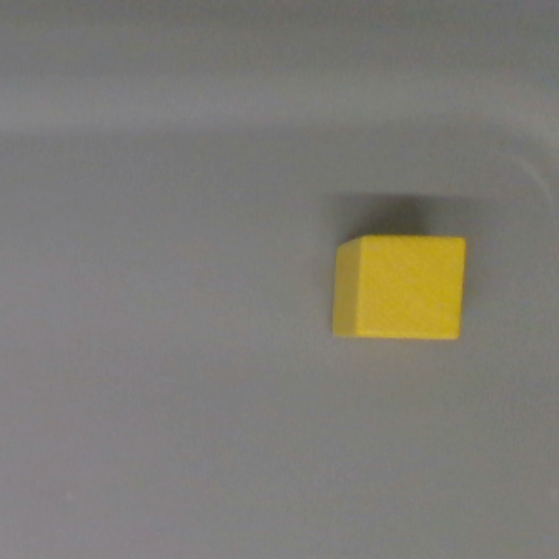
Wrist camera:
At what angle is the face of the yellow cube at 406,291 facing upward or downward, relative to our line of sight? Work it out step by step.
Normal (right, down, forward): x=0.20, y=-0.10, z=-0.97
Result: Upward by 5°
